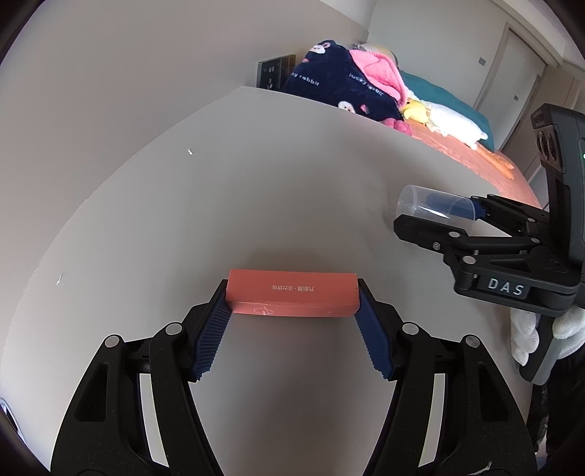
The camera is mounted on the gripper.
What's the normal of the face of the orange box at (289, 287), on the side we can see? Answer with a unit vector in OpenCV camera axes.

(0.02, -0.55, -0.84)

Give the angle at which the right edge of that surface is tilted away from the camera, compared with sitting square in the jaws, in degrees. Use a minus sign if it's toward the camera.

1

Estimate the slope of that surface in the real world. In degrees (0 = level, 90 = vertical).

7°

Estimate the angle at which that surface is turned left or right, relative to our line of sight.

Right by 1°

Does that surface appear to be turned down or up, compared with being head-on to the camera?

Up

